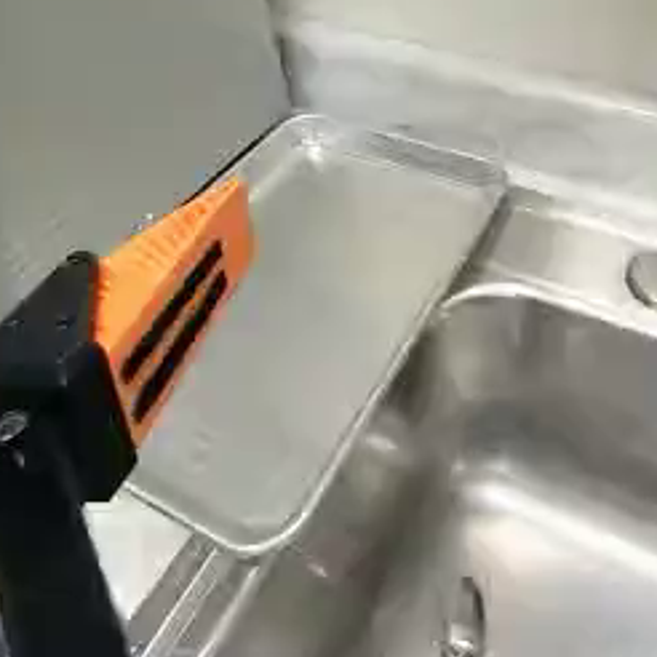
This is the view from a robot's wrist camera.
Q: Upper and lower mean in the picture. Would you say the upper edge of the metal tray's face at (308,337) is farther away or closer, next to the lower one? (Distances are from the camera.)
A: Farther away.
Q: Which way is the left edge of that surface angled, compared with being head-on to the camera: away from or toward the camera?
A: Away.
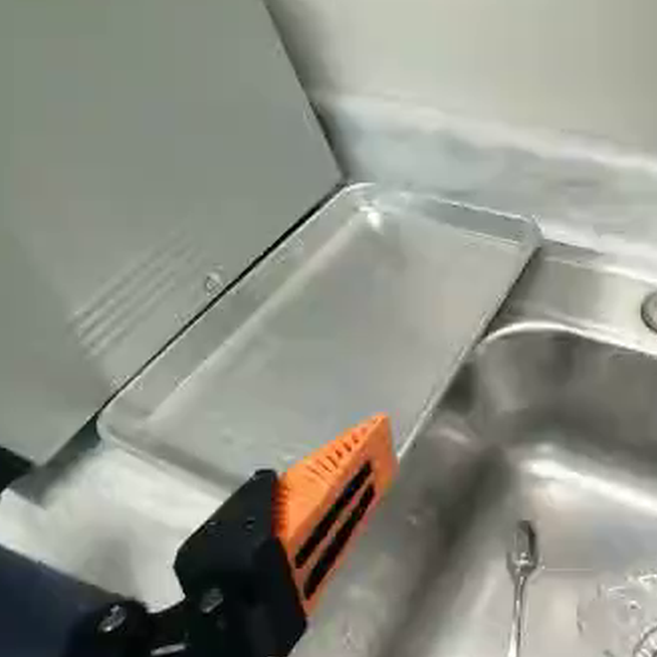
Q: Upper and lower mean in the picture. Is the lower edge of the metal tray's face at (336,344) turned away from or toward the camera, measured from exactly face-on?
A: Toward.
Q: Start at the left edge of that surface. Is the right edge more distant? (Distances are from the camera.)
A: No.
